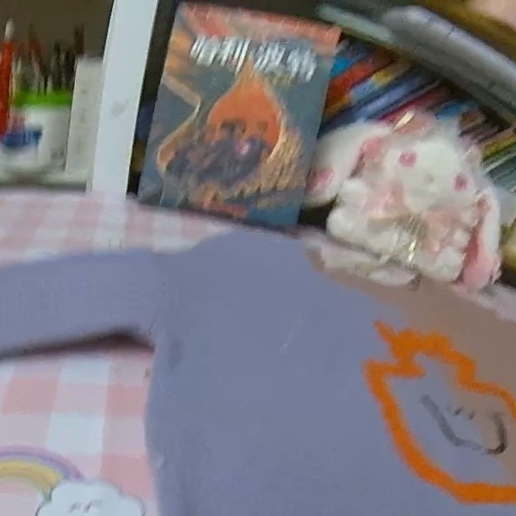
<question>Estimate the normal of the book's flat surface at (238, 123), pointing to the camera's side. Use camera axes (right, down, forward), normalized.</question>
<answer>(-0.05, 0.09, -1.00)</answer>
